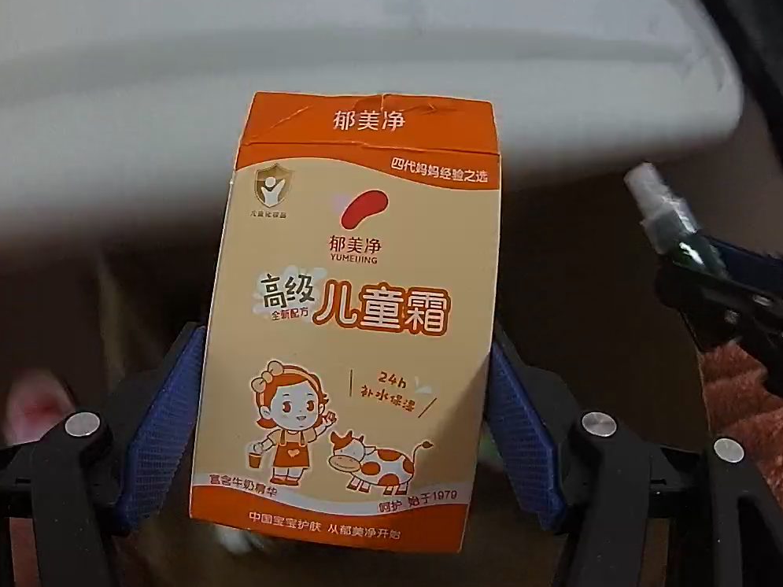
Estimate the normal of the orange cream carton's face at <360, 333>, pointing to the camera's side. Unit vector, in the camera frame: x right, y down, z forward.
x=0.00, y=-0.13, z=-0.99
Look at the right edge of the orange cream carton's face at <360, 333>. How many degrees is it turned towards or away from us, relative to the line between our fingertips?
Towards us by 6°.
